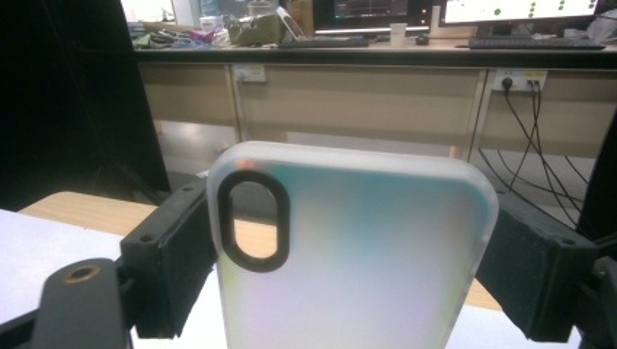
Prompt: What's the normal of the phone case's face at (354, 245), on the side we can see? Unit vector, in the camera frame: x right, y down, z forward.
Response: [-0.10, 0.41, -0.91]

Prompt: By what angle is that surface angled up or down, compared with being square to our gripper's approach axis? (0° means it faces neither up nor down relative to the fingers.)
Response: 7° down.

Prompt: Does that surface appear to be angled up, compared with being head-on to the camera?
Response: No.

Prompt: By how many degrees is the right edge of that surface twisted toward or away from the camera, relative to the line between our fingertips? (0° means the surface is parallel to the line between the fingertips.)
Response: 6° toward the camera.

